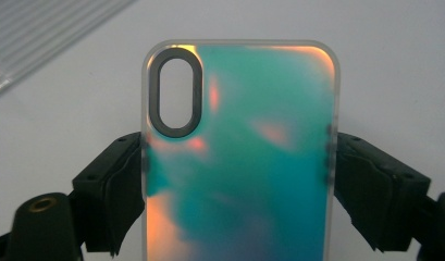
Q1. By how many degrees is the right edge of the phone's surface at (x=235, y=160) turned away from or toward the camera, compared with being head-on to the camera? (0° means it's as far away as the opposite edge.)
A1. away from the camera by 4 degrees

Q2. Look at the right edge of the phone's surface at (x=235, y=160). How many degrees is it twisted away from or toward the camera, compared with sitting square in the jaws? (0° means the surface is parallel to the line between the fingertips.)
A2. toward the camera by 2 degrees

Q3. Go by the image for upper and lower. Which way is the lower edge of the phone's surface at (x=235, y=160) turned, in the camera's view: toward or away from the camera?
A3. away from the camera

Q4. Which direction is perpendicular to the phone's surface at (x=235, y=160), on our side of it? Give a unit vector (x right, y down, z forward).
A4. (0.01, 0.13, -0.99)

